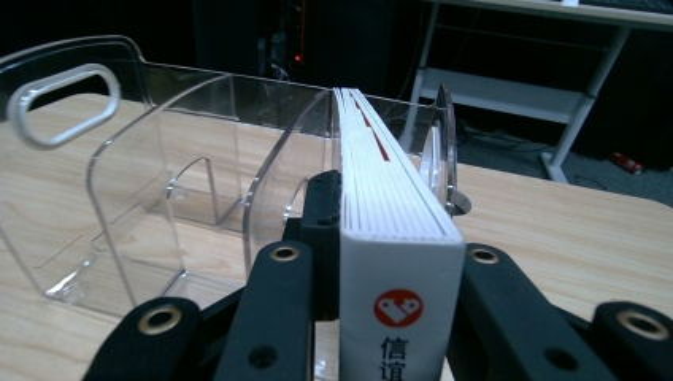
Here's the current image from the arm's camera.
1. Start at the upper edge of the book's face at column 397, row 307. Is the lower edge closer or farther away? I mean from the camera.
farther away
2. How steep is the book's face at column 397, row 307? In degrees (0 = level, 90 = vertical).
74°
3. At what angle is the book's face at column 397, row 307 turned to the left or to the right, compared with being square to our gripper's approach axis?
0°
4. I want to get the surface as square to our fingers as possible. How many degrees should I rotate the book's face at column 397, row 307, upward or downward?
turn it upward by 2°
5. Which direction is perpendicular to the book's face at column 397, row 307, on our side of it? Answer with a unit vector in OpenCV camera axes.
x=0.01, y=0.34, z=-0.94
